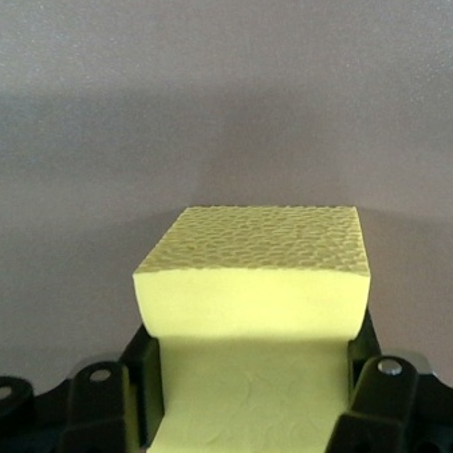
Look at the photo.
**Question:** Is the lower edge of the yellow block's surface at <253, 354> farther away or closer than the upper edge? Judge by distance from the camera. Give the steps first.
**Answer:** Normal (right, down, forward): x=-0.17, y=0.29, z=-0.94
Result: farther away

